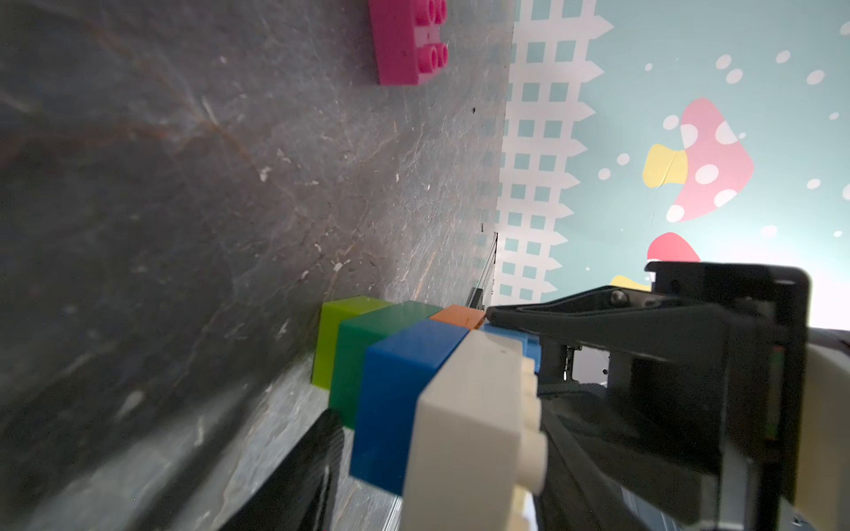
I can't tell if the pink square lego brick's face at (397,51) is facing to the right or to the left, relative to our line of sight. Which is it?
Left.
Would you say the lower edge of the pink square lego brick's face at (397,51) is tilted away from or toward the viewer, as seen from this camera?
Away.
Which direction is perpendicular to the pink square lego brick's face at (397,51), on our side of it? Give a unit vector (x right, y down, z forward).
(-0.25, 0.65, -0.72)
